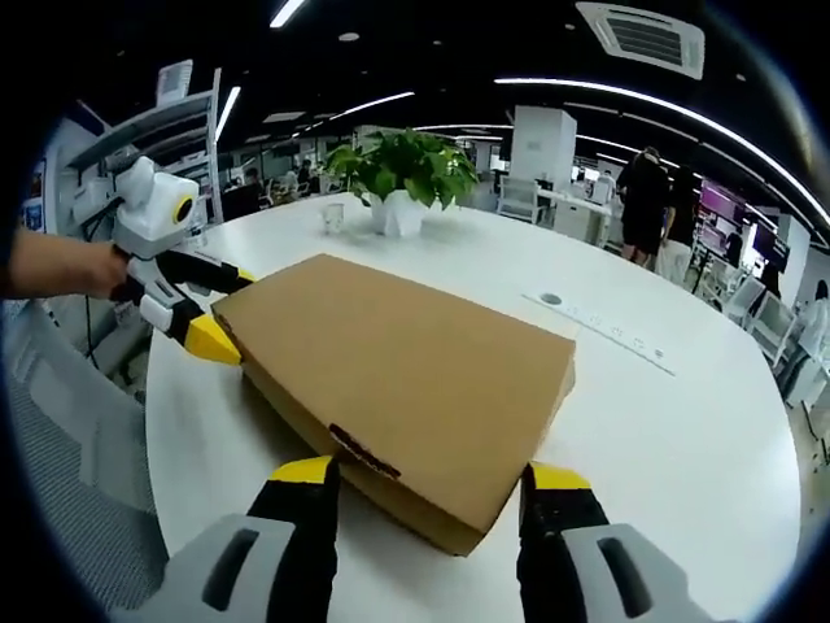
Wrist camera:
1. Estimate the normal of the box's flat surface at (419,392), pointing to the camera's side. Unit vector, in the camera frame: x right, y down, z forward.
[-0.03, -0.87, -0.50]
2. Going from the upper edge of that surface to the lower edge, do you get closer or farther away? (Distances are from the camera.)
closer
